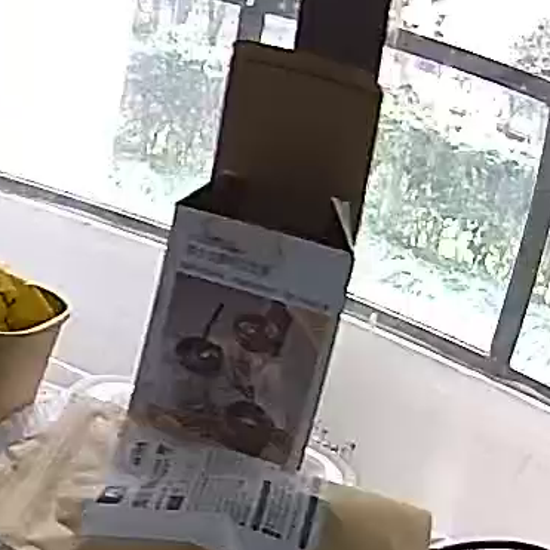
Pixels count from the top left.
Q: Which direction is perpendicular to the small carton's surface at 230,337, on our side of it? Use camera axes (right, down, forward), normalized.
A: [-0.07, 0.02, -1.00]
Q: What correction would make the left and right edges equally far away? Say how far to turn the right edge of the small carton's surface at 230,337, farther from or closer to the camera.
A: turn it farther from the camera by 7°
